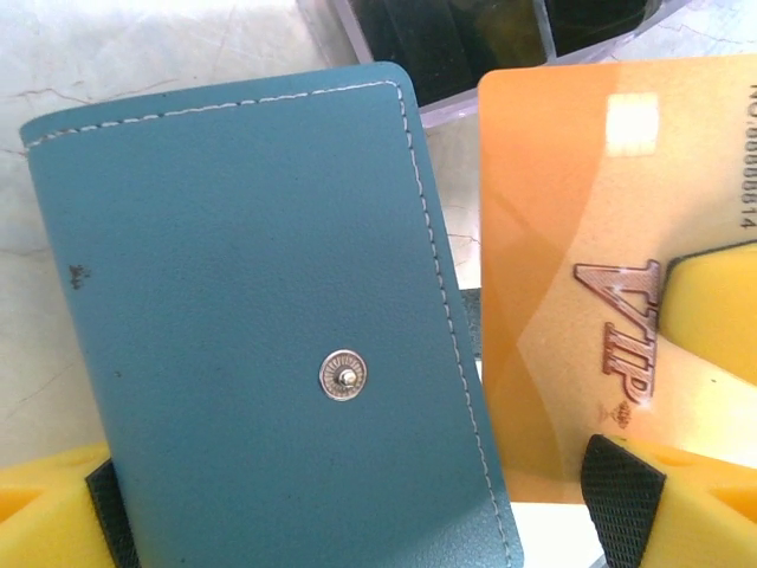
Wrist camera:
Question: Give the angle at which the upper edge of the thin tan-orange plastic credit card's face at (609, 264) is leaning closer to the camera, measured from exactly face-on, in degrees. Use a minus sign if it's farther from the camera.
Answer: 7

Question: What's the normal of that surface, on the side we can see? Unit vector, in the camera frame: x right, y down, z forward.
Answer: [-0.04, 0.14, -0.99]

